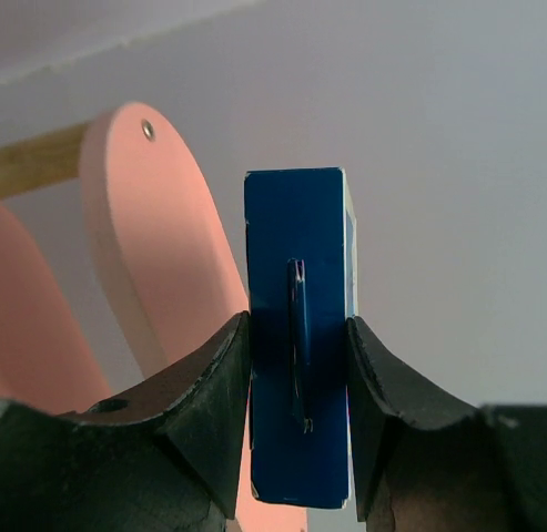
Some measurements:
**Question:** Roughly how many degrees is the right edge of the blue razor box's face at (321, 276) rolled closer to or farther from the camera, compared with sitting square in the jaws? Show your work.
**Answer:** Normal (right, down, forward): (-0.20, 0.01, -0.98)
Line between the fingertips: (0.99, 0.01, -0.11)
Result: 5° closer

